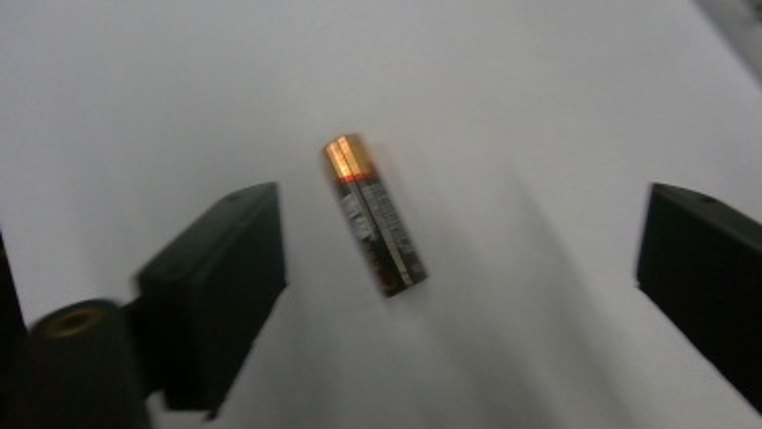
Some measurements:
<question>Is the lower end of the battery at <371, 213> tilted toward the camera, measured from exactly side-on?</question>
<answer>yes</answer>
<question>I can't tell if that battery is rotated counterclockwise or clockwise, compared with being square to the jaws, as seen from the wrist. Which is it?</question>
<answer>counterclockwise</answer>
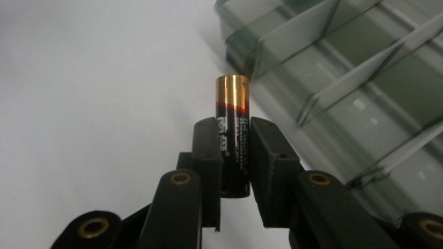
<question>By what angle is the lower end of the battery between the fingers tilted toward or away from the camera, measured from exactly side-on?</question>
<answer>toward by 6 degrees</answer>
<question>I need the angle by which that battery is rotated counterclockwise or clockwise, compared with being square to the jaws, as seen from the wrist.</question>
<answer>0 degrees</answer>
